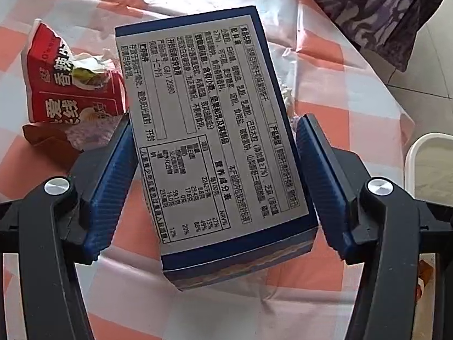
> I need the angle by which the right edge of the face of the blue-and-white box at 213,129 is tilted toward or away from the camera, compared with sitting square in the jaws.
8° away from the camera
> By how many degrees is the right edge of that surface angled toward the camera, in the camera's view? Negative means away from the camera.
-8
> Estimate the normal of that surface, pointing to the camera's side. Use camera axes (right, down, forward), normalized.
x=0.17, y=-0.07, z=-0.98
